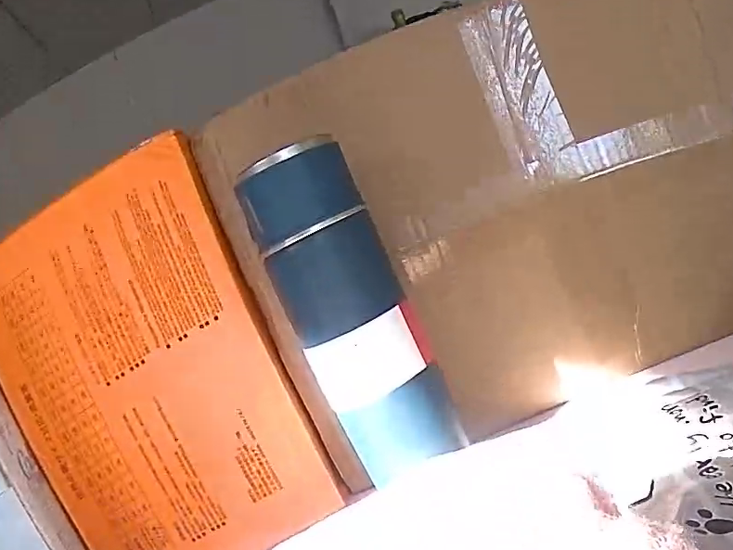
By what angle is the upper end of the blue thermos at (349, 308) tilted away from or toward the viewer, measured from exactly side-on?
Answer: 6° toward.
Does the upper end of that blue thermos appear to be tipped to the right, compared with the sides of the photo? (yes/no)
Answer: No.
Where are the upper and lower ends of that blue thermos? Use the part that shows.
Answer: (281, 148) and (424, 466)
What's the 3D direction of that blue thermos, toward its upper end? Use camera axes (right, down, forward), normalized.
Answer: [-0.41, -0.91, -0.06]
